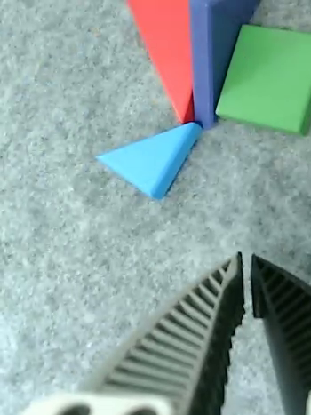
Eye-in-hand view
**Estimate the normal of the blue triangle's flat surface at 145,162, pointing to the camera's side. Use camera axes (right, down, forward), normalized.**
x=-0.59, y=-0.14, z=-0.79

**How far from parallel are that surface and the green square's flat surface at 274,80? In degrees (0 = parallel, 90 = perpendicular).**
2°

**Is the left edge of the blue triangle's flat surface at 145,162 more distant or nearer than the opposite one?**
more distant

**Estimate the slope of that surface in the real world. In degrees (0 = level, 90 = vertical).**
1°

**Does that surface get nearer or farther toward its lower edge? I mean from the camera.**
nearer

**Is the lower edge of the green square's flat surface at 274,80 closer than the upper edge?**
yes

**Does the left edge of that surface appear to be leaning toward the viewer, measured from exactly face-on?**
no

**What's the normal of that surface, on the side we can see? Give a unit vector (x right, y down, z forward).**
x=-0.58, y=-0.11, z=-0.81

